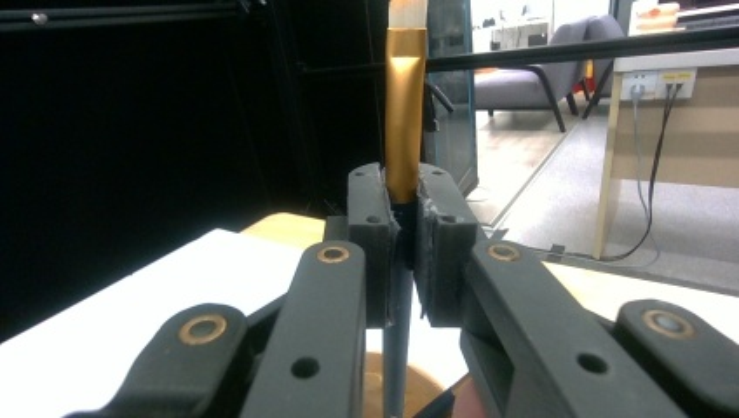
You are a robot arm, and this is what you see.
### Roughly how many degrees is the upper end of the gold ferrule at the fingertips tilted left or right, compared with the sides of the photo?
Right by 2°.

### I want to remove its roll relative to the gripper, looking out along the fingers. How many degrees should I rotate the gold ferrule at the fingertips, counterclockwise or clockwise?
Turn it counterclockwise by 1°.

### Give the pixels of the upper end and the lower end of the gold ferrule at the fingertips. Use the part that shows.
[408, 28] and [401, 203]

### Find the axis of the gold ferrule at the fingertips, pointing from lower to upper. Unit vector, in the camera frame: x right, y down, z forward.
x=0.02, y=-0.97, z=-0.23

